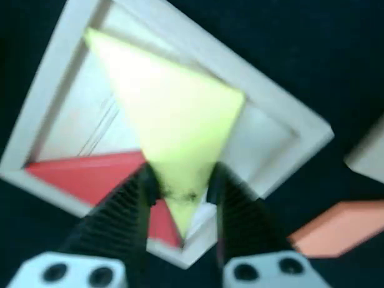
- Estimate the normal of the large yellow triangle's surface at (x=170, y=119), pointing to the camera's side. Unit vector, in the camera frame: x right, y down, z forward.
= [-0.06, 0.51, -0.86]
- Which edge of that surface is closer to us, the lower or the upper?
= the upper edge
